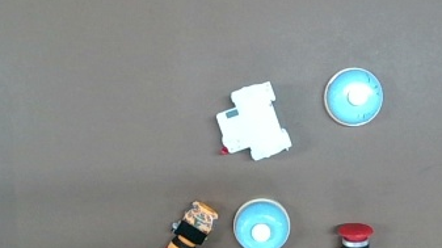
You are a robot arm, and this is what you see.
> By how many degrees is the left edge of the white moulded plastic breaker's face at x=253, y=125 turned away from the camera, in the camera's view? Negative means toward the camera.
2
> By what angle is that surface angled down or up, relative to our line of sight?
down by 1 degree
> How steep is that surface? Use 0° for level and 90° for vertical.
0 degrees
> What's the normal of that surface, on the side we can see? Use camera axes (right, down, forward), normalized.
x=-0.10, y=0.02, z=-0.99
